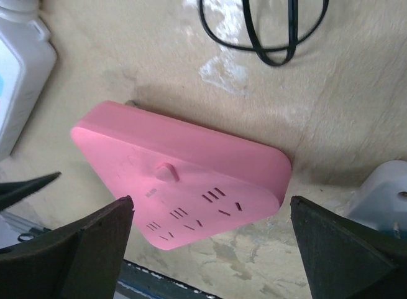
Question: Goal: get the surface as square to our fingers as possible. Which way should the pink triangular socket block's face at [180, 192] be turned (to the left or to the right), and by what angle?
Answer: Turn it 22° right

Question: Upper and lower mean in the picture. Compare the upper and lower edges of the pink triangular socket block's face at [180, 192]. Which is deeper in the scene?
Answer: Lower

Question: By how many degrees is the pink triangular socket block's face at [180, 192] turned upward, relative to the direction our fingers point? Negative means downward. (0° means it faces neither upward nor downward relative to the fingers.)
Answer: 1

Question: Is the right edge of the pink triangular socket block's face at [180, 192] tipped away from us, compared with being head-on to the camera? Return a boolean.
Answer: False

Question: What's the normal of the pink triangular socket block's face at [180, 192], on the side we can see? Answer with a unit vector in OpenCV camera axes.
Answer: (-0.41, 0.65, -0.65)

